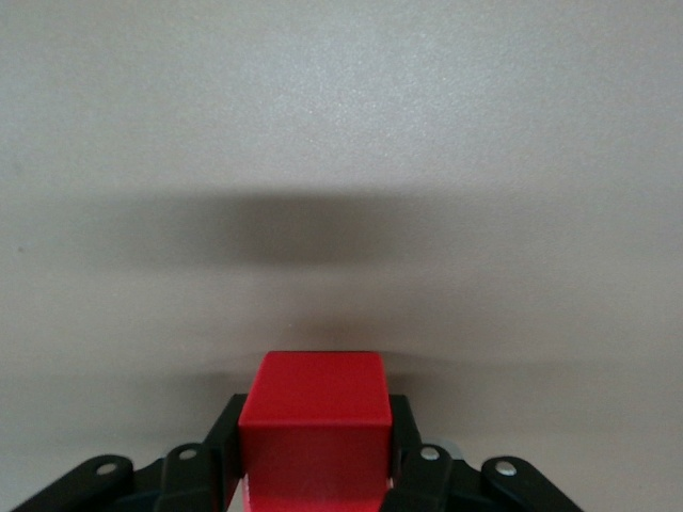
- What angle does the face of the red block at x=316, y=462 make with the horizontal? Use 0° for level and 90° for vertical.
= 1 degree
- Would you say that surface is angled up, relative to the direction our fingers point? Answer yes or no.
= No
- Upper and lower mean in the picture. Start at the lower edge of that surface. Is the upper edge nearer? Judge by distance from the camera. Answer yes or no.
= Yes
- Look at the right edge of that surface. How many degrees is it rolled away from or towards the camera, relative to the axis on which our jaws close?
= Away from the camera by 1 degree
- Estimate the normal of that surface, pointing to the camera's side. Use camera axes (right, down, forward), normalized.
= x=0.01, y=0.22, z=-0.98
